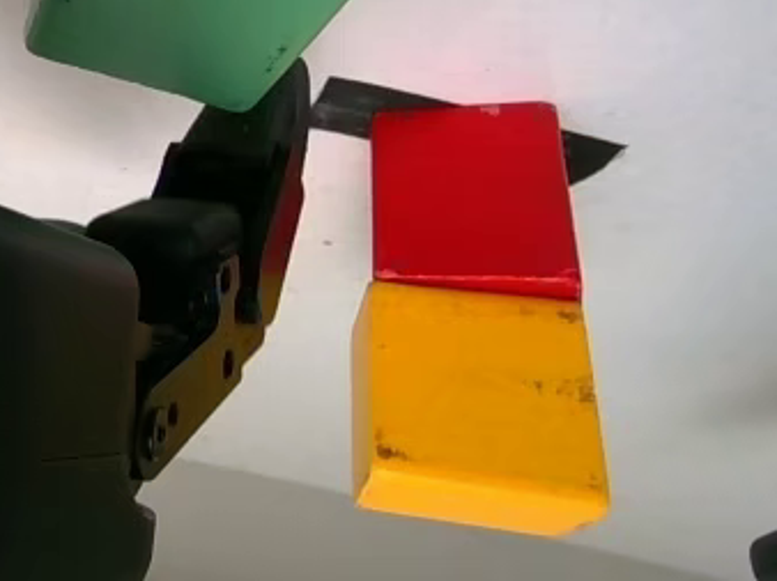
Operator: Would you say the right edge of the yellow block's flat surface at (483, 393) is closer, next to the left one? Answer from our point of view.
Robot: No.
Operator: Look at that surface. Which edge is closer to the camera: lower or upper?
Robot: The lower edge.
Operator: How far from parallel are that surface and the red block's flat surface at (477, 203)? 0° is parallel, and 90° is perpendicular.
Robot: 10°.
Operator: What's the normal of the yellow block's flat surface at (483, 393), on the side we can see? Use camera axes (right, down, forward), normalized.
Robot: [0.11, -0.34, -0.93]
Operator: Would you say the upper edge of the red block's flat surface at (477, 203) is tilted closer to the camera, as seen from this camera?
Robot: No.
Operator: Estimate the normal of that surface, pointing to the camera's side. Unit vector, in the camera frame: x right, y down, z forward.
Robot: [-0.06, -0.34, -0.94]
